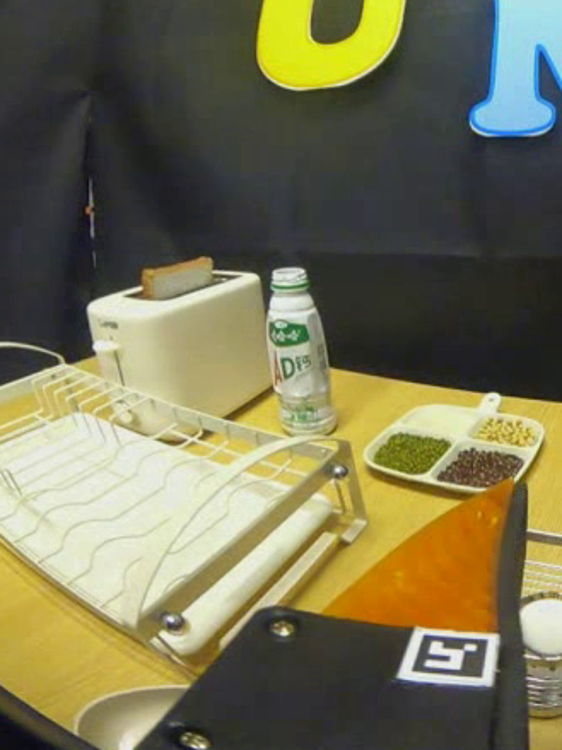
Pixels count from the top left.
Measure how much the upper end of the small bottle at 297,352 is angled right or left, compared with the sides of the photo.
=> left by 8 degrees
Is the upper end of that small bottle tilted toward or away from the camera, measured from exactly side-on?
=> toward
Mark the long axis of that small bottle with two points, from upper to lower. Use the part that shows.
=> 287,266 and 312,436
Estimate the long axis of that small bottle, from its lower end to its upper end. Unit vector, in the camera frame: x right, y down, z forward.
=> x=-0.13, y=-0.95, z=-0.30
